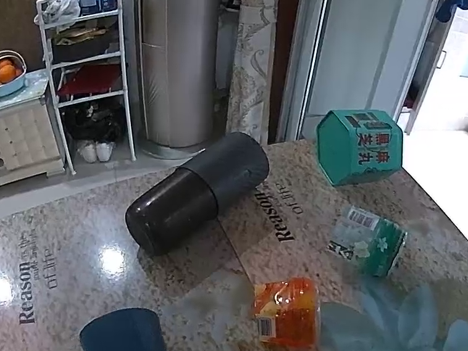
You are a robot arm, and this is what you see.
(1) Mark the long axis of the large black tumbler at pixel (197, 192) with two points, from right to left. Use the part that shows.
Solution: (260, 145) and (136, 241)
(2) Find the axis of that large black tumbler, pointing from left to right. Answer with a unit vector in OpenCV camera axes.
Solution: [0.68, -0.52, 0.51]
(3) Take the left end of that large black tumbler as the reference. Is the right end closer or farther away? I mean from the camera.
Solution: Farther away.
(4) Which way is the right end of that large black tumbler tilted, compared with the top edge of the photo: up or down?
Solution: Up.
